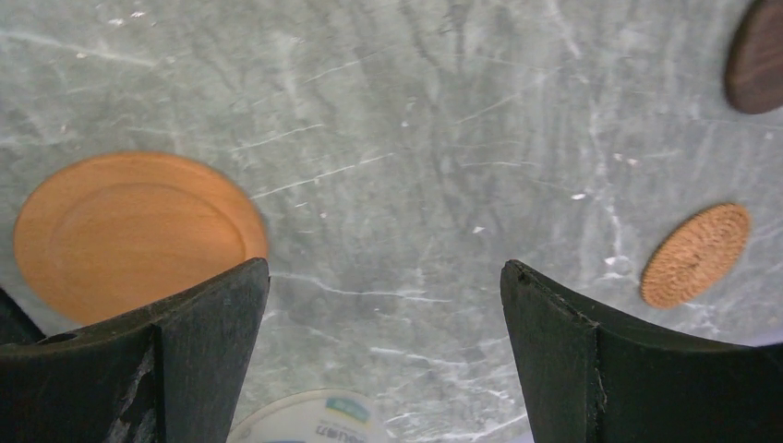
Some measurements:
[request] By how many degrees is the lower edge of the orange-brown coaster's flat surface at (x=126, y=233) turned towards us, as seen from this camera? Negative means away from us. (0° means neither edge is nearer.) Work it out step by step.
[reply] Normal (right, down, forward): [0.33, 0.49, -0.81]
Result: -31
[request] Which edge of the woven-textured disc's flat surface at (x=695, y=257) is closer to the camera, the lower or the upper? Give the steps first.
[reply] Normal (right, down, forward): [0.30, 0.50, -0.82]
Result: Upper
